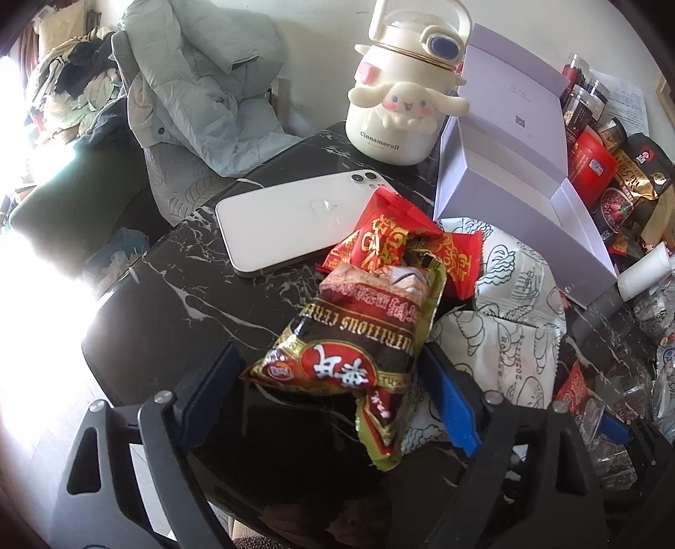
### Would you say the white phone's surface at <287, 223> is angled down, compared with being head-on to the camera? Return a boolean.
False

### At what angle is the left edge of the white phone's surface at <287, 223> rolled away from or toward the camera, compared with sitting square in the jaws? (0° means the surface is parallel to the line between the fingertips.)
Toward by 8°.

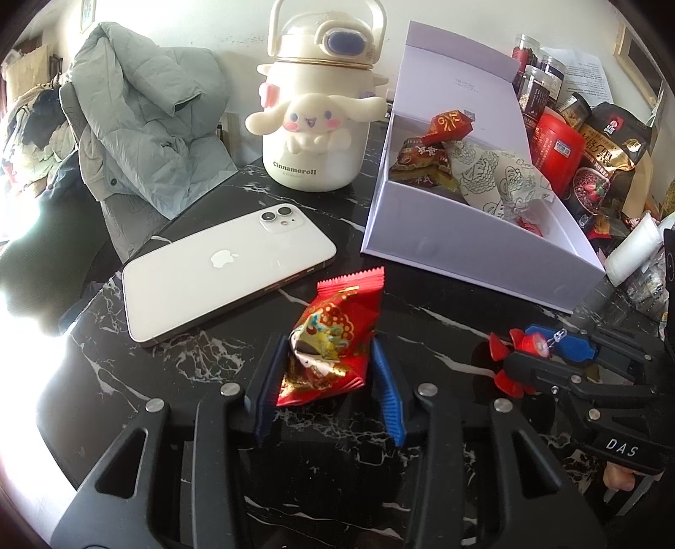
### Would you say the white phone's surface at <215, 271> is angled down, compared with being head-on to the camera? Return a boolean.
False

